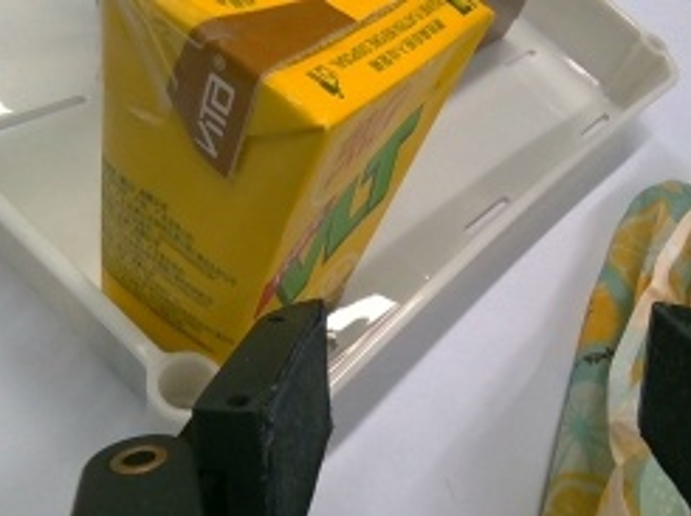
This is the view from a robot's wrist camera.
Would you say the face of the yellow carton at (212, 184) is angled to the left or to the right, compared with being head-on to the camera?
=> Left.
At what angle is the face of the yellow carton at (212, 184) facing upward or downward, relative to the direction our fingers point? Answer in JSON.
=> {"direction": "down", "degrees": 25}
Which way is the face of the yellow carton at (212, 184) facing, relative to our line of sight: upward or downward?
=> Down.
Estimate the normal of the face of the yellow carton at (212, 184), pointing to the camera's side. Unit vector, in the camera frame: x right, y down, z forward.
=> x=-0.50, y=0.52, z=-0.69
